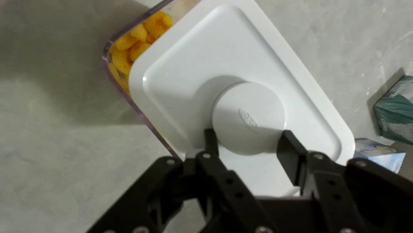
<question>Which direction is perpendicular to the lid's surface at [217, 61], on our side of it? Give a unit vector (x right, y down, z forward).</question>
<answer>x=0.06, y=0.21, z=-0.98</answer>
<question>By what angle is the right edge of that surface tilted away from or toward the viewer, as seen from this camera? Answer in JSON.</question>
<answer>{"direction": "away", "degrees": 6}</answer>
